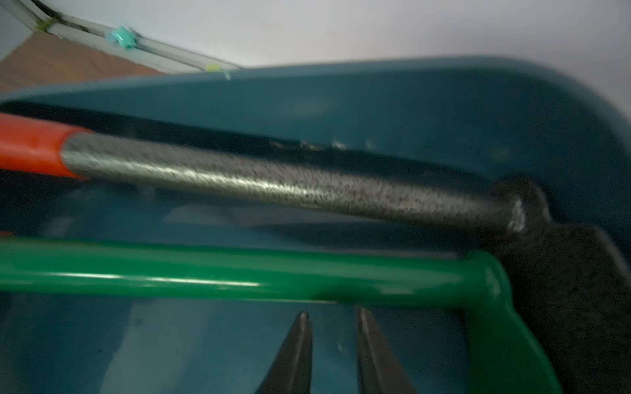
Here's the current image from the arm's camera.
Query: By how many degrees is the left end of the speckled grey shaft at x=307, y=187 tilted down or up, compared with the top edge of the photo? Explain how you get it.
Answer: Ends: left x=61, y=151; right x=513, y=218
Result: up by 8 deg
